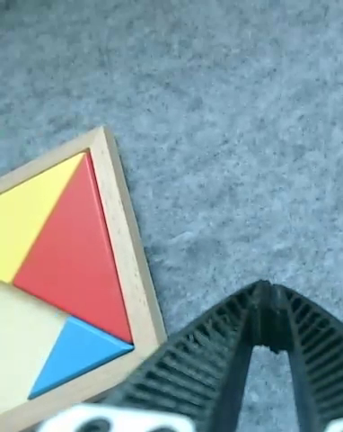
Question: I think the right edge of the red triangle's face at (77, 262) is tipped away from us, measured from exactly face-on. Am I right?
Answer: Nope.

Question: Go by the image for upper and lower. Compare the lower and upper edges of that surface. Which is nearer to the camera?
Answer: Lower.

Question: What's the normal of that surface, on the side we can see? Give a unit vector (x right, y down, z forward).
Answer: (-0.48, -0.35, -0.81)

